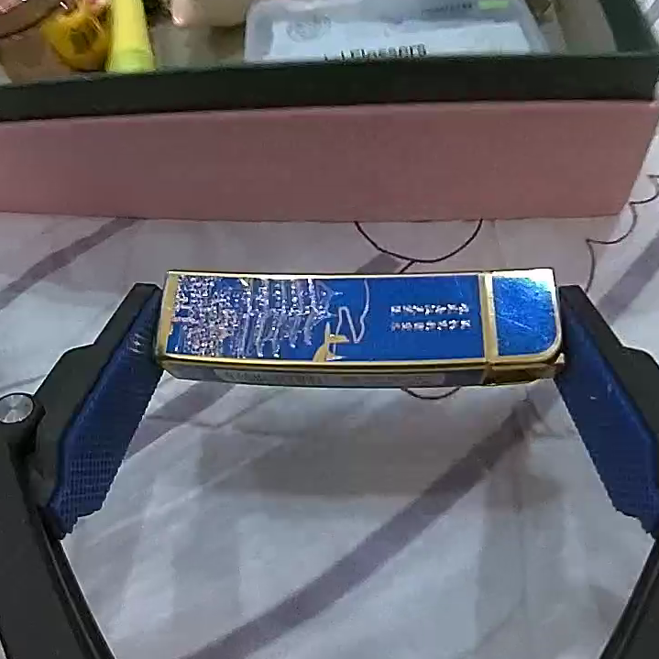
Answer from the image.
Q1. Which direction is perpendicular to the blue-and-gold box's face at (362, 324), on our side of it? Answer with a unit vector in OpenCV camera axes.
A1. (-0.08, -0.36, -0.93)

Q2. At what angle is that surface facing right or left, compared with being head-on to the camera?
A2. 2 degrees left.

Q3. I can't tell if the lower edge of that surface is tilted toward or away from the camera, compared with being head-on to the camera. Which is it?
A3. Toward the camera.

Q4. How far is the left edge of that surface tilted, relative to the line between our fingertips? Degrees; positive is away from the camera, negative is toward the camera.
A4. 3

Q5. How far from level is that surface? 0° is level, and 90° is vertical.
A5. 4 degrees.

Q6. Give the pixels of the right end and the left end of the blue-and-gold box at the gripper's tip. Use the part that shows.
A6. (561, 332) and (158, 320)

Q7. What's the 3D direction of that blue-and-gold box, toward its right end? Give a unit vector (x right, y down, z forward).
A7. (0.99, 0.04, -0.09)

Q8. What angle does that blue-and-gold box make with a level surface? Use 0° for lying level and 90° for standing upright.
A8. 5 degrees.

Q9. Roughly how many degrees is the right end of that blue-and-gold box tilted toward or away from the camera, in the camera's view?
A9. 3 degrees toward the camera.

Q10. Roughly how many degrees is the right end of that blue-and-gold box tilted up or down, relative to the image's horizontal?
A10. 2 degrees down.

